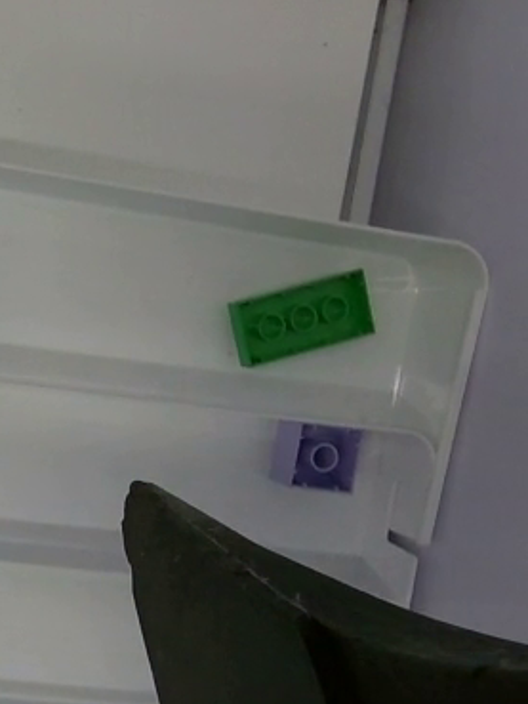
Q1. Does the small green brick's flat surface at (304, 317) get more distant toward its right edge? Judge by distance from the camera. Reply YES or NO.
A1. YES

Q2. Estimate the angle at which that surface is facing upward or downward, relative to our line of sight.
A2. upward by 4°

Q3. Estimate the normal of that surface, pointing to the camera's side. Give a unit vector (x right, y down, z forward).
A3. [0.38, -0.02, -0.93]

